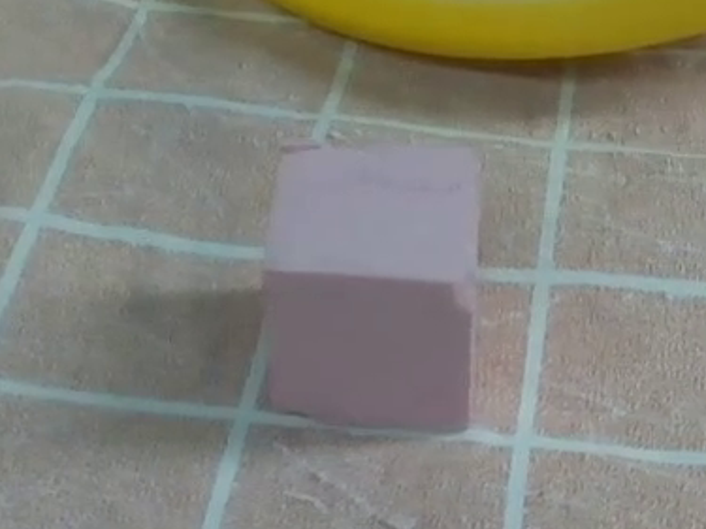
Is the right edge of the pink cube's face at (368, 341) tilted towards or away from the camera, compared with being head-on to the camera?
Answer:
towards the camera
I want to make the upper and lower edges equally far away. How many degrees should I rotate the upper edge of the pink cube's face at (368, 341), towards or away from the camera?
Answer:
turn it away from the camera by 44 degrees
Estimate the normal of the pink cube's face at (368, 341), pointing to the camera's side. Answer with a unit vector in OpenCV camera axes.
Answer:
x=-0.14, y=0.66, z=-0.74
